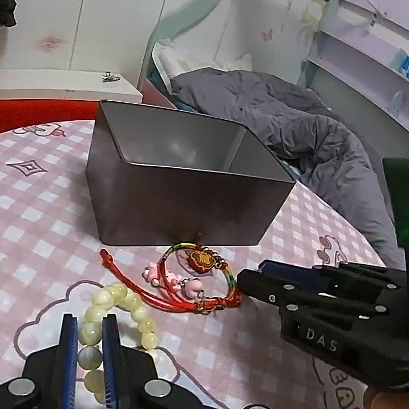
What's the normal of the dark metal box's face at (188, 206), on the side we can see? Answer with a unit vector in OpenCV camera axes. (0.37, 0.65, -0.66)
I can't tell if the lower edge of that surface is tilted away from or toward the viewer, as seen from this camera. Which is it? Away.
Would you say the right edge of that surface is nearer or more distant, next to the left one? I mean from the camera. More distant.
